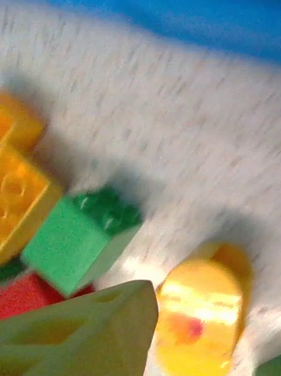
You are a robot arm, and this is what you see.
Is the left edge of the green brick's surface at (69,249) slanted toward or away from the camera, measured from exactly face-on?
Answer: away from the camera
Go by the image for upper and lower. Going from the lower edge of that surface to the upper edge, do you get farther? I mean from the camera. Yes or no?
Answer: no
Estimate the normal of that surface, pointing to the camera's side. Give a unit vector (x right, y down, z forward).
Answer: (-0.47, 0.12, -0.87)
